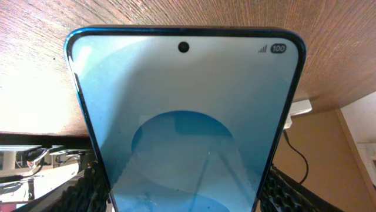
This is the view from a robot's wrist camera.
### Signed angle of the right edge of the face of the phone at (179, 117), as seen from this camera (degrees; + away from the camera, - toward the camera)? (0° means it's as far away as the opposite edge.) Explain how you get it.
Normal (right, down, forward): (-0.03, 0.48, -0.88)
Result: -5

